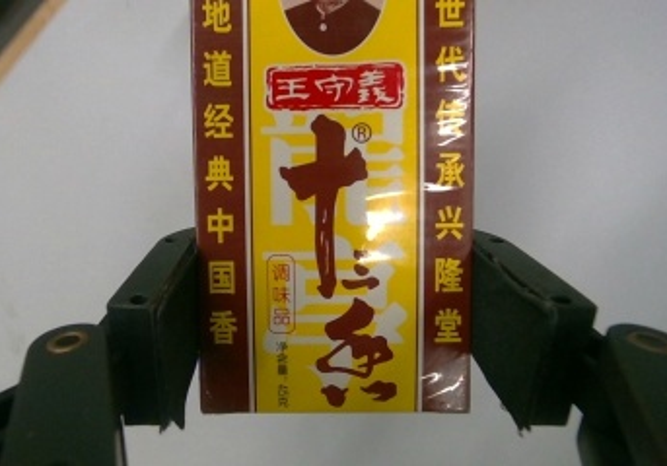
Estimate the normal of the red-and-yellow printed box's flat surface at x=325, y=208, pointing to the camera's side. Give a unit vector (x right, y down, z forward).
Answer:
[0.09, 0.08, -0.99]
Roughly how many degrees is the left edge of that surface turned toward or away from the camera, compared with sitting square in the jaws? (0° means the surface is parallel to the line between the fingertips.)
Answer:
away by 1 degree
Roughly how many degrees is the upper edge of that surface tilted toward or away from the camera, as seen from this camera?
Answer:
toward by 1 degree
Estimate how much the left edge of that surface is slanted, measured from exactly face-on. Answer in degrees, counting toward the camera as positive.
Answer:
4
